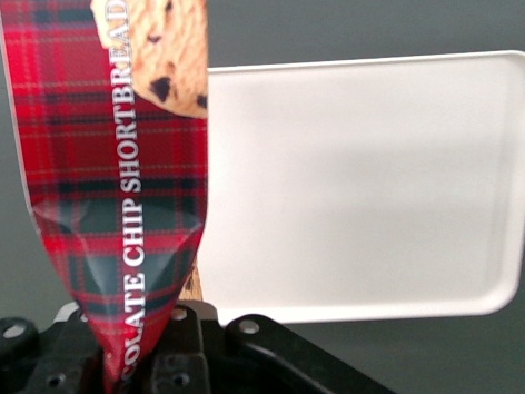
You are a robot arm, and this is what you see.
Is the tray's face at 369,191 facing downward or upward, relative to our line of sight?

Down.

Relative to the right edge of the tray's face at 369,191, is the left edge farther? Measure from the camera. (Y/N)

N

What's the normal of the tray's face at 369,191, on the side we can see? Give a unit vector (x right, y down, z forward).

(0.17, 0.36, -0.92)

